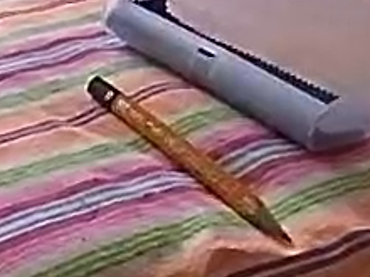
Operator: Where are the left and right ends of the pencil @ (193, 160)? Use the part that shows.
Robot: (88, 83) and (292, 242)
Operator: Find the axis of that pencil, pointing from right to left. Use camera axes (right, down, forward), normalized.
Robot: (-0.61, -0.40, 0.68)
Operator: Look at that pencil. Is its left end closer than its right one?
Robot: no
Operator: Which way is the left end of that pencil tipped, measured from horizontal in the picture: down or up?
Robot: up
